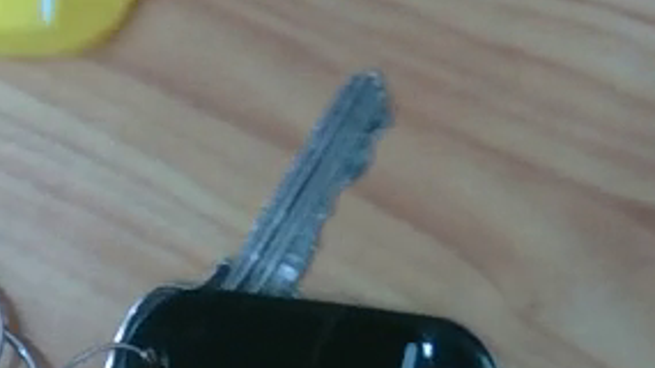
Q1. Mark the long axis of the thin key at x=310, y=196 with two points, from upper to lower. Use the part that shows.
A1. x=381, y=75 and x=245, y=306

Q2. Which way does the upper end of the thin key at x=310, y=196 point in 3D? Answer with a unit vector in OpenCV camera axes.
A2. [0.49, -0.87, 0.07]

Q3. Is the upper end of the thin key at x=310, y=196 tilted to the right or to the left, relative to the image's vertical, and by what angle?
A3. Right by 31 degrees.

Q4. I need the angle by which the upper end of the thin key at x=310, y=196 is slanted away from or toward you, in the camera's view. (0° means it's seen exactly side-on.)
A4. Away by 3 degrees.

